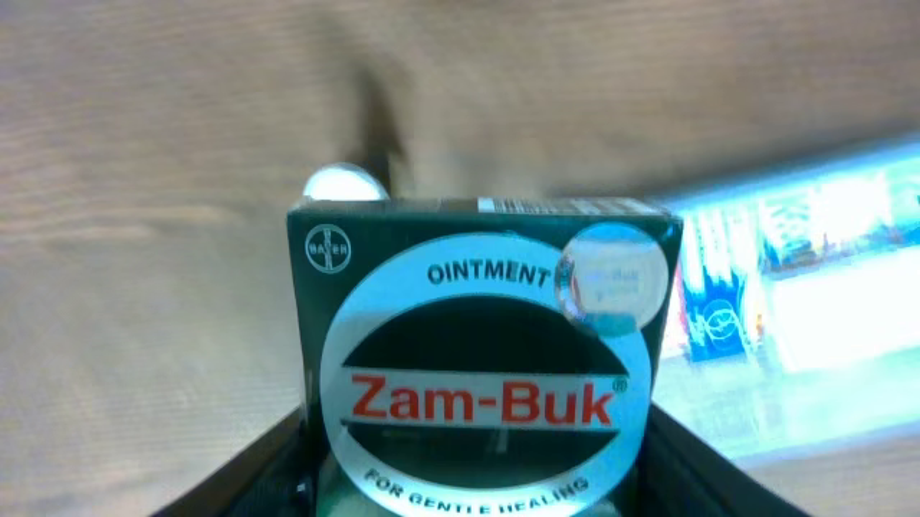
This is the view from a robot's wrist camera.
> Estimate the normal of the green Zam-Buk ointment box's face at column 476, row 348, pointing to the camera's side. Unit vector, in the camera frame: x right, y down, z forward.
[-0.03, 0.22, -0.97]
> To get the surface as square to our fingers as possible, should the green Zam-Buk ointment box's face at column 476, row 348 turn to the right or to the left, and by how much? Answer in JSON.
{"turn": "right", "degrees": 2}
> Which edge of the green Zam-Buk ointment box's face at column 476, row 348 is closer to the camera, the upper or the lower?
upper
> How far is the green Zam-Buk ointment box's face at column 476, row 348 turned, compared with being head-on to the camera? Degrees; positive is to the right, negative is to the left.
0
